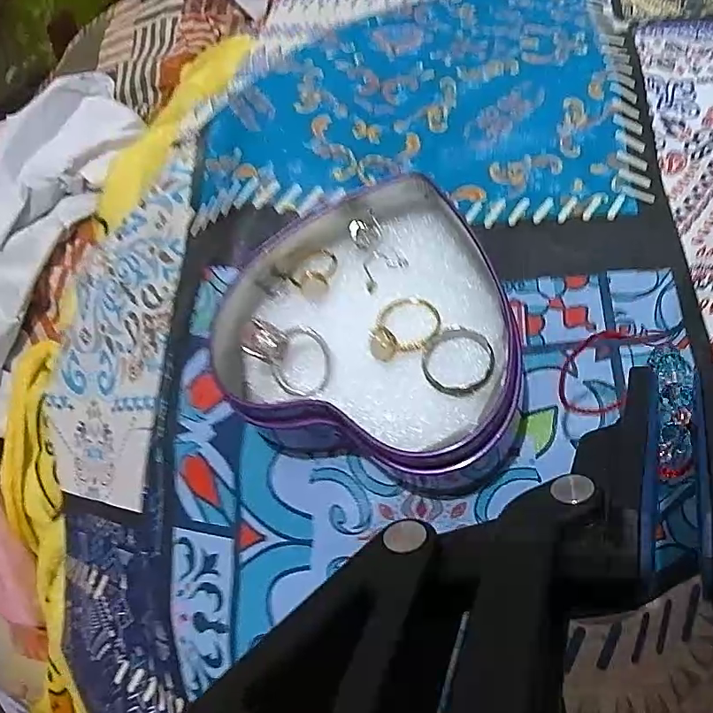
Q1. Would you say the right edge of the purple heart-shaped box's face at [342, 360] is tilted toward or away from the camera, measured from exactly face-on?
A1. toward the camera

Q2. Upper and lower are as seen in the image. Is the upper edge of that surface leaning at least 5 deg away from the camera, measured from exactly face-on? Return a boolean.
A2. true

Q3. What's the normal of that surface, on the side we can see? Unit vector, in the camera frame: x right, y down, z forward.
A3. x=-0.27, y=-0.47, z=-0.84

